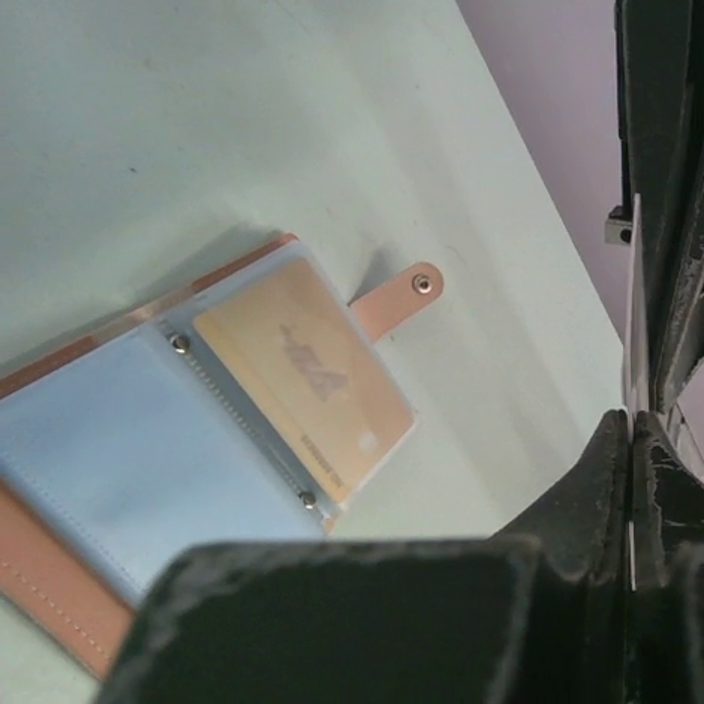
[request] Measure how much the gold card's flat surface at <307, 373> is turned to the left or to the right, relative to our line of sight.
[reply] Right by 36°
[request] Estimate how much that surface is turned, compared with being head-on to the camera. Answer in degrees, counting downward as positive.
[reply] -14
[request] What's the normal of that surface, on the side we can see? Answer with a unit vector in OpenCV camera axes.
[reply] (0.62, -0.22, -0.75)
